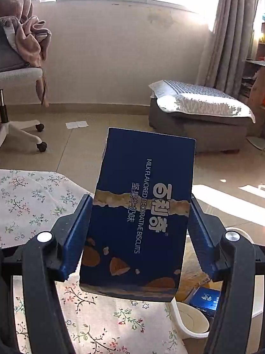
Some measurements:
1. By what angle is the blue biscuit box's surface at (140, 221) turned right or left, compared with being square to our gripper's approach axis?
0 deg.
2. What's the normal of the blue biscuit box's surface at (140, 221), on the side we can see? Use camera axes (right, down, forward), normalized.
x=-0.01, y=-0.28, z=-0.96
